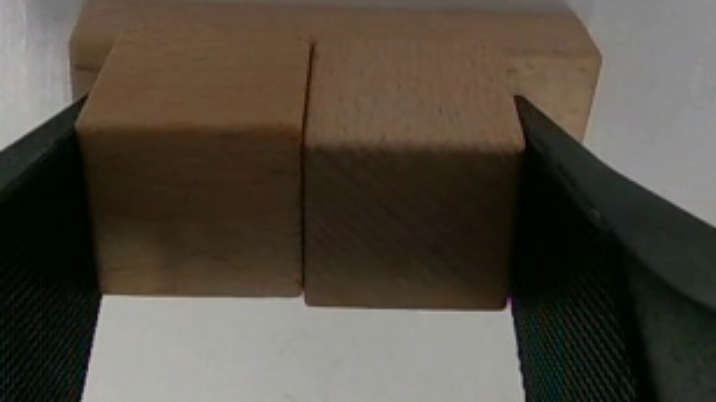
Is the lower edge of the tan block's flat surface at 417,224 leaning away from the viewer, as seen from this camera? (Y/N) Y
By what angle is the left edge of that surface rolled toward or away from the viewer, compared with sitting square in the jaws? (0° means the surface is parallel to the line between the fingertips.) 0 deg
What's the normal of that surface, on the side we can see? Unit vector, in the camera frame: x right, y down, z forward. [0.01, 0.64, -0.77]
